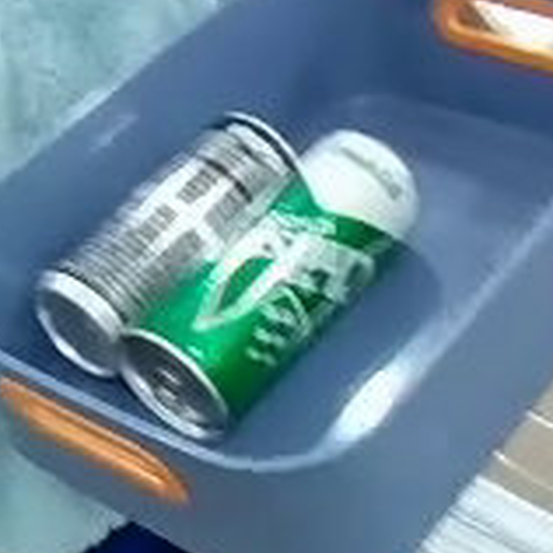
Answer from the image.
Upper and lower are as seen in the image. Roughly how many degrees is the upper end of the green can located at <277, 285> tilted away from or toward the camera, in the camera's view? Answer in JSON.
{"direction": "away", "degrees": 31}
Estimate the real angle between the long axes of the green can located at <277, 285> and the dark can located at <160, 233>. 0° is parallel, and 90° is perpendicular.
2°.
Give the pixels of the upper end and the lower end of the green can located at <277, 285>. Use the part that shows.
<399, 157> and <157, 415>
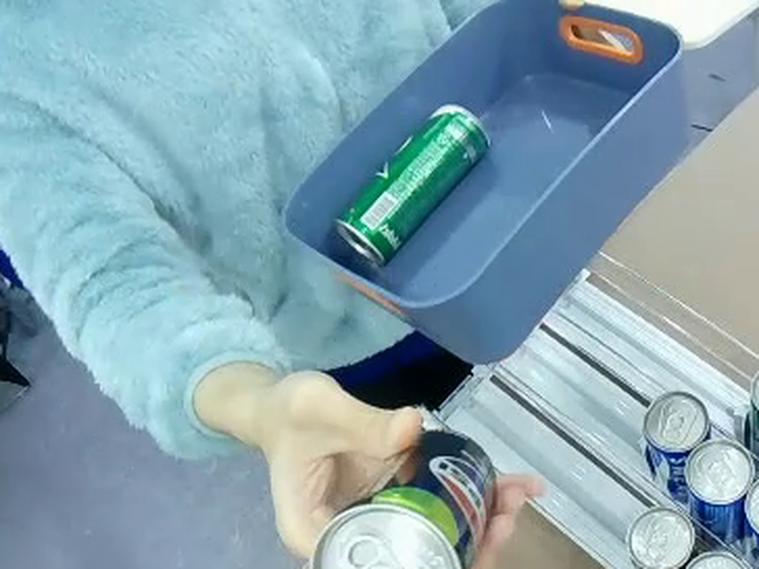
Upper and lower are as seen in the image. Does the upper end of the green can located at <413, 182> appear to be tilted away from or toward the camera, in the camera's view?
Away.
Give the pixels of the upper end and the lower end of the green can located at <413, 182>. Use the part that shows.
<476, 118> and <352, 248>
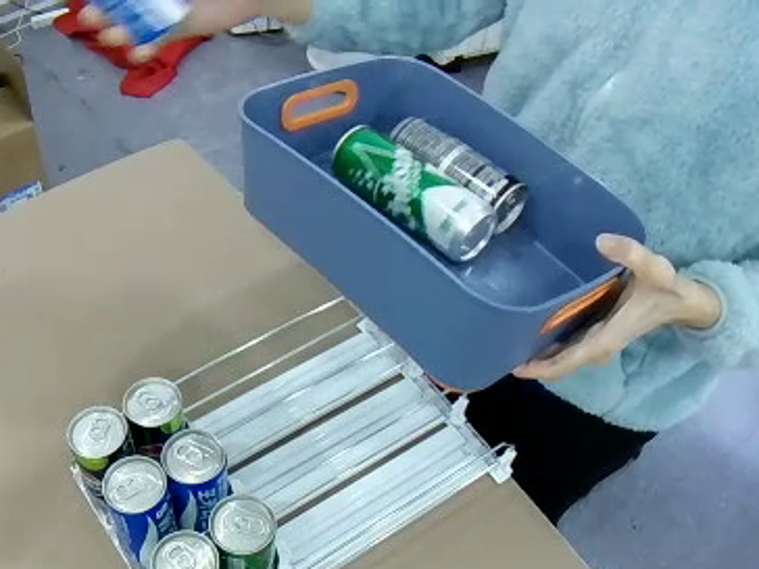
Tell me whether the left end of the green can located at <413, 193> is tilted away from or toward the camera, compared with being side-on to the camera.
Away.
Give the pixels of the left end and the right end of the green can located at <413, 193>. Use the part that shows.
<338, 144> and <487, 245>
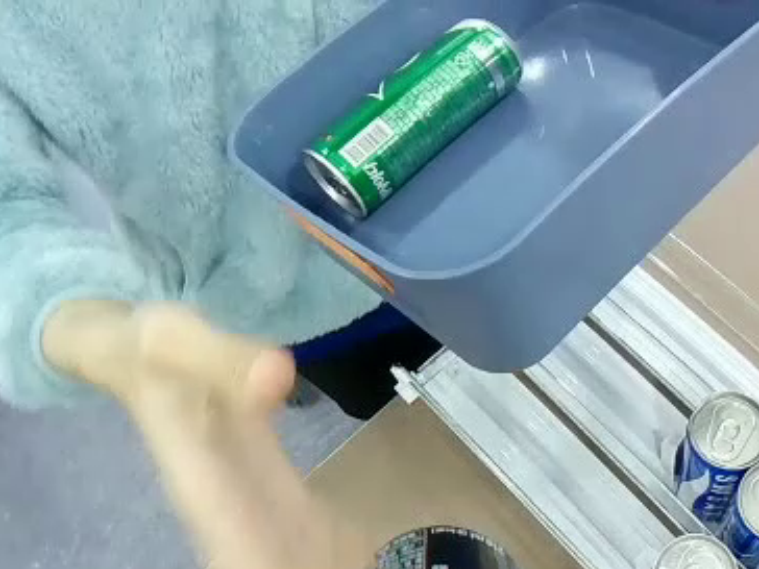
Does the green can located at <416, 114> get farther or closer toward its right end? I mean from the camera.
Farther.
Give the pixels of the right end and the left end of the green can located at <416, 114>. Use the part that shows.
<509, 38> and <327, 194>
